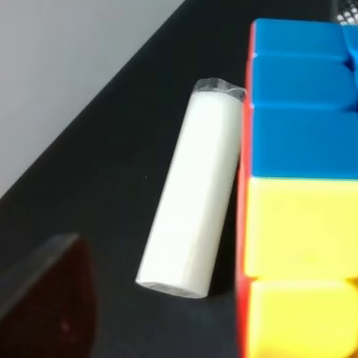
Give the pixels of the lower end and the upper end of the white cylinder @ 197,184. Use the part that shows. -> 172,294 and 220,79
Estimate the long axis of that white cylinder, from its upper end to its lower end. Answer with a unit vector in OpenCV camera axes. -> [-0.21, 0.95, -0.25]
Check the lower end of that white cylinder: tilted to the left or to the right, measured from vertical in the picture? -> To the left
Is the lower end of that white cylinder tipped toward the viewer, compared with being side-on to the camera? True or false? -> True
